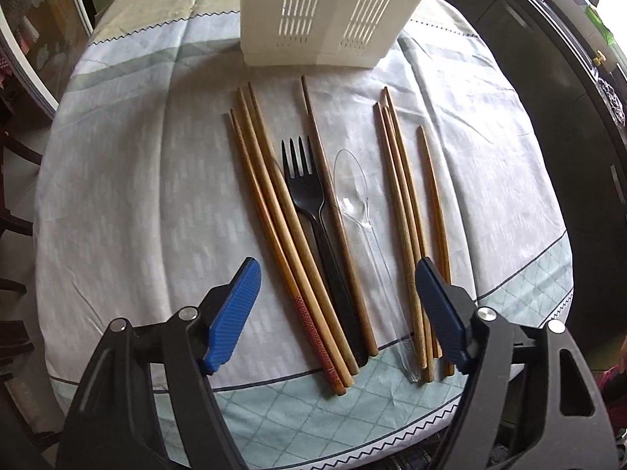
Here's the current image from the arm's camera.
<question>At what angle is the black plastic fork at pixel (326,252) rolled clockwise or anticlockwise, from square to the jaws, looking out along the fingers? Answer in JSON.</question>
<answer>{"direction": "anticlockwise", "degrees": 20}</answer>
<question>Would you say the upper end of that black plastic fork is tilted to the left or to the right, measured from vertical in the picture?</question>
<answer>left</answer>
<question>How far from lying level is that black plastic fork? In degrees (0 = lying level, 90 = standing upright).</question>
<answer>0 deg</answer>
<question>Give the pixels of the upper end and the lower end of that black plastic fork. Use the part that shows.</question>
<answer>(291,137) and (365,365)</answer>
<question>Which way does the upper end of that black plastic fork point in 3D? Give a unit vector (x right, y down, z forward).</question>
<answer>x=-0.29, y=-0.95, z=0.08</answer>
